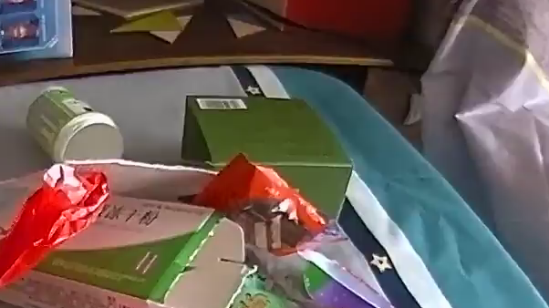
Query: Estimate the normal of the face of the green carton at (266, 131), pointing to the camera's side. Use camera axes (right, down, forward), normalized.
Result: [0.18, -0.84, -0.52]
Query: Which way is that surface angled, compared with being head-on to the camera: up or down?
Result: Up.
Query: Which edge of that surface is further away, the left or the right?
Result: Right.
